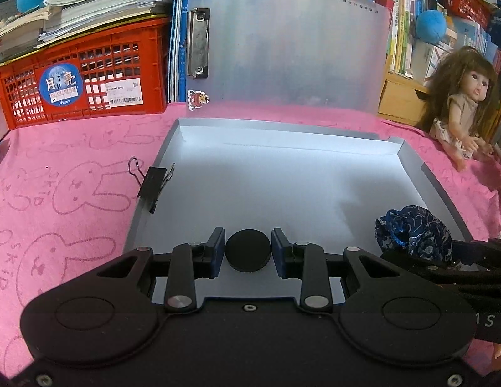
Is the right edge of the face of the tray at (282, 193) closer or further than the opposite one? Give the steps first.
Normal (right, down, forward): x=0.10, y=-0.66, z=-0.74
Result: further
